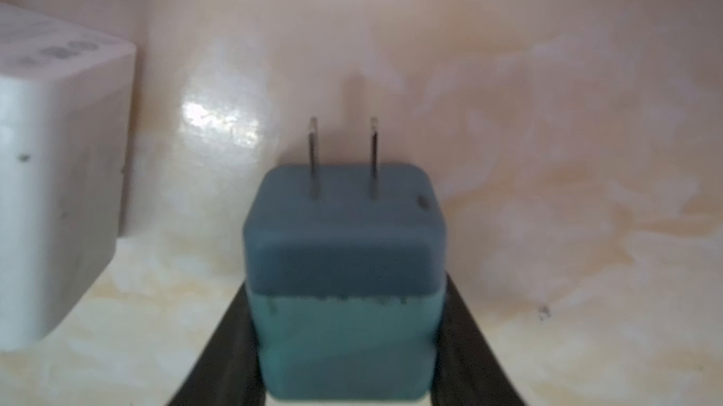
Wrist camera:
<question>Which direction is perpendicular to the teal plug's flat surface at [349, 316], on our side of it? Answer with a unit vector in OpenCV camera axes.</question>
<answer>[0.03, 0.53, -0.85]</answer>
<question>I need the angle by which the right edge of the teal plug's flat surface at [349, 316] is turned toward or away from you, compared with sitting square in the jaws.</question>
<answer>2 degrees toward</answer>
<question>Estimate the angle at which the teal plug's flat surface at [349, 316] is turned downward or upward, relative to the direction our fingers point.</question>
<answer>11 degrees up</answer>
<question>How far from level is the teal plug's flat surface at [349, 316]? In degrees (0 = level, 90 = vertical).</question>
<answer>2 degrees</answer>
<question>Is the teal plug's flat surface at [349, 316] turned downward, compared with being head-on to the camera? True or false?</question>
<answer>true</answer>
